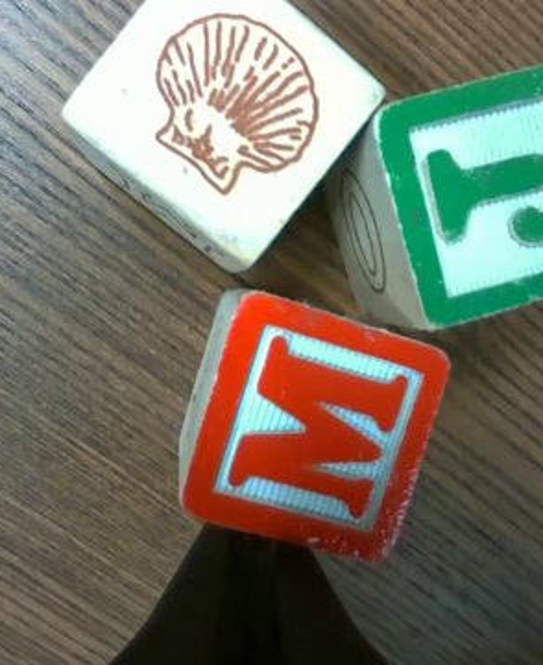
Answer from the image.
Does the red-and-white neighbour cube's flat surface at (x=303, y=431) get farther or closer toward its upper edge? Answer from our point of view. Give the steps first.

Normal (right, down, forward): x=0.10, y=0.10, z=-0.99
Result: closer

